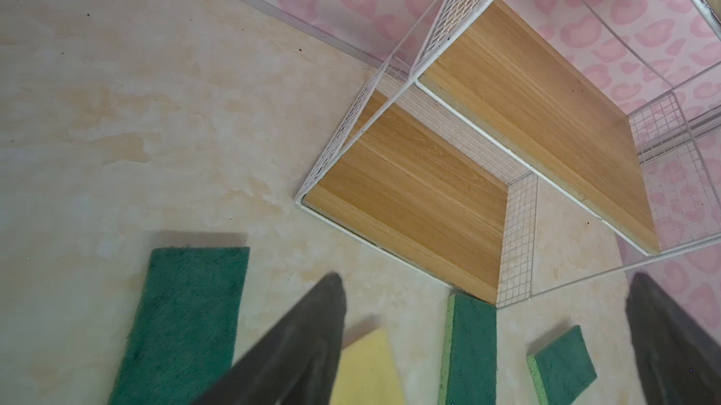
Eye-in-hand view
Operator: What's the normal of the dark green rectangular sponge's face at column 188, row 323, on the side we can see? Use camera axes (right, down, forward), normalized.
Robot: x=0.43, y=-0.31, z=-0.85
